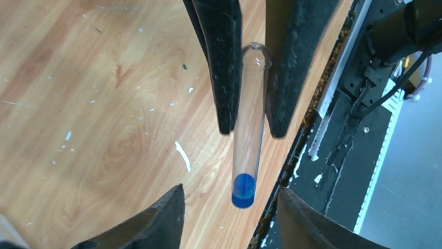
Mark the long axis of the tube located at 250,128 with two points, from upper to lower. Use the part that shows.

259,42 and 241,208

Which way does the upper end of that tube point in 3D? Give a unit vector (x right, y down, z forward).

[0.01, -0.77, -0.63]

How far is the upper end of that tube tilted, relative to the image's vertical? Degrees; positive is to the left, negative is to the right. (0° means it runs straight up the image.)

-6

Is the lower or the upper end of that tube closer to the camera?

The upper end.

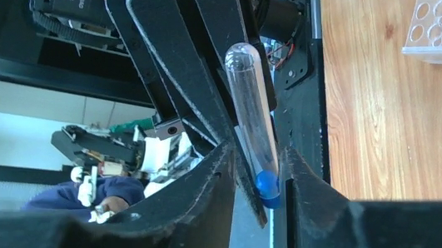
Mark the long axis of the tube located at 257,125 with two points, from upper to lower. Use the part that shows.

240,43 and 273,208

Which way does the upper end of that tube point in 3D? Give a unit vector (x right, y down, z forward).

[-0.21, -0.69, -0.70]

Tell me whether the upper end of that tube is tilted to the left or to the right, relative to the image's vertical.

To the left.

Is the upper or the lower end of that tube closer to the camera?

The upper end.

